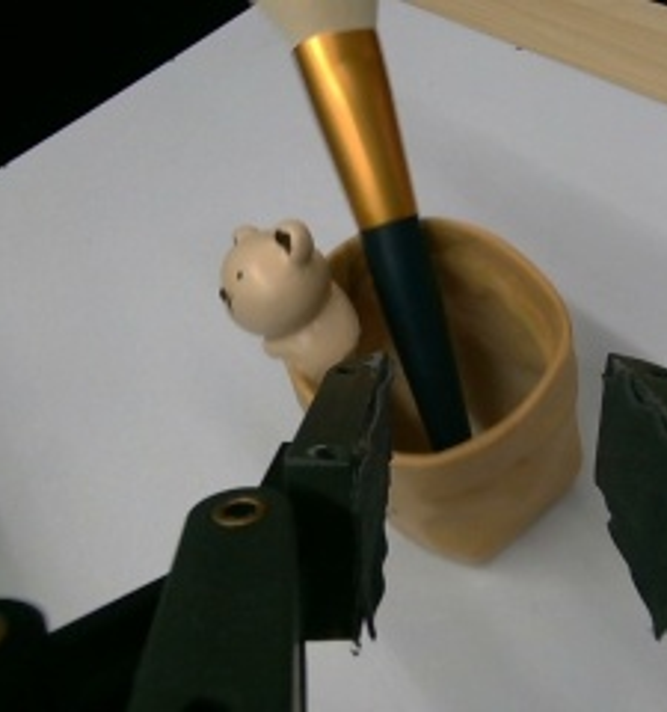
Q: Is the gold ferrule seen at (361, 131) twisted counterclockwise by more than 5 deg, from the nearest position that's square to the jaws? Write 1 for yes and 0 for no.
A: 1
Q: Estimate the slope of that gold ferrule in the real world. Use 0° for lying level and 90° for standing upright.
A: 44 deg.
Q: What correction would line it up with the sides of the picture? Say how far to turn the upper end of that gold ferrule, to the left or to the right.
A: Turn it right by 17 deg.
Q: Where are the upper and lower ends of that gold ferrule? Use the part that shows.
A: (331, 31) and (388, 222)
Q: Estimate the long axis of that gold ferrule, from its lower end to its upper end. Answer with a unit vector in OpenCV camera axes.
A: x=-0.31, y=-0.95, z=-0.11
